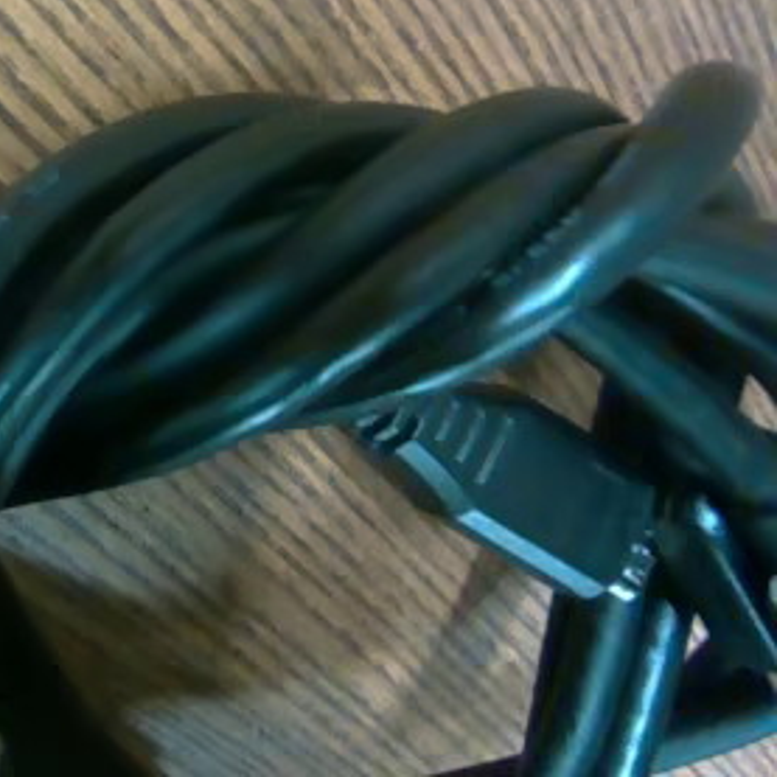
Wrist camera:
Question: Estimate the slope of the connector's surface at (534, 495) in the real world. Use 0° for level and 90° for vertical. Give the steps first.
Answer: Normal (right, down, forward): [0.55, 0.22, -0.81]
Up: [0.63, 0.46, -0.63]
Result: 18 degrees

